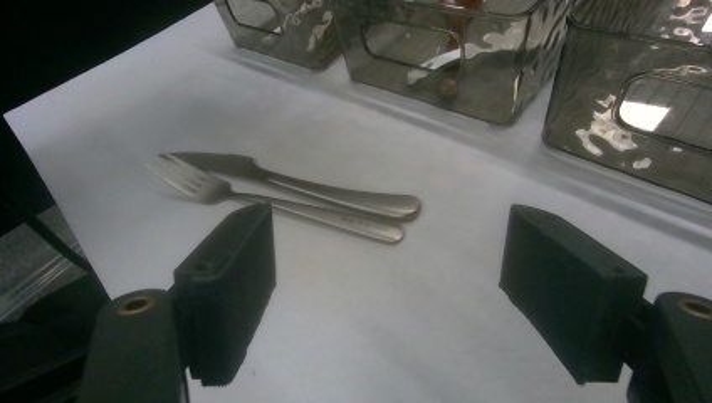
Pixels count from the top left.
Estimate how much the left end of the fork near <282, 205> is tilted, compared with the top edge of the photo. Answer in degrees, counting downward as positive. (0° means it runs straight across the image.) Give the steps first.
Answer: Ends: left <145, 172>; right <403, 235>
Result: -14
